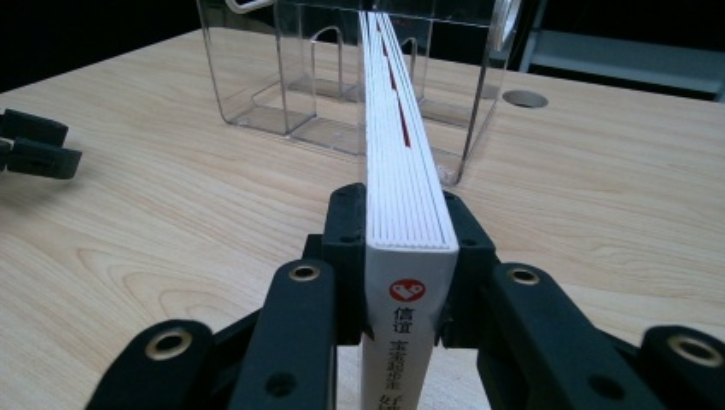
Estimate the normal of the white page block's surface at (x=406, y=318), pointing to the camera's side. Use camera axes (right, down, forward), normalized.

[0.02, 0.54, -0.84]

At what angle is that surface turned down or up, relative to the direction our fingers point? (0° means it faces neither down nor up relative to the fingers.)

15 degrees down.

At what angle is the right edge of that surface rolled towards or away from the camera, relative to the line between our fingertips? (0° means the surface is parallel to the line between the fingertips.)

1 degree away.

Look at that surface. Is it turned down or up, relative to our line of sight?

Down.

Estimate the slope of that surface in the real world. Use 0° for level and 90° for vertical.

83 degrees.

